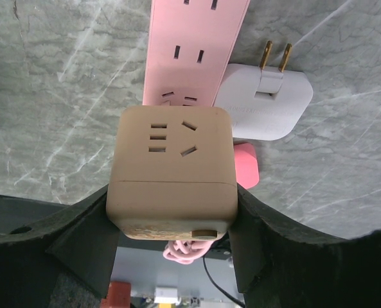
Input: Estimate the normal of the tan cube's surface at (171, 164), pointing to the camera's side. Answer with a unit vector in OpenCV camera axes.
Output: x=0.02, y=-0.45, z=-0.89
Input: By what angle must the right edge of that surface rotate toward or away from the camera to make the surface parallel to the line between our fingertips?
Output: 0 deg
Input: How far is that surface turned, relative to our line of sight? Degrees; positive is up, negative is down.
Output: 25
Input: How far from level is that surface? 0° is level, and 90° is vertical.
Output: 77 deg
